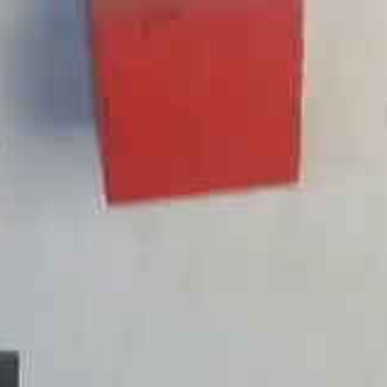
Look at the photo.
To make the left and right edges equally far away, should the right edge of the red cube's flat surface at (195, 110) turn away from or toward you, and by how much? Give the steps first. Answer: Normal (right, down, forward): [0.03, 0.49, -0.87]
Result: turn it toward me by 2°
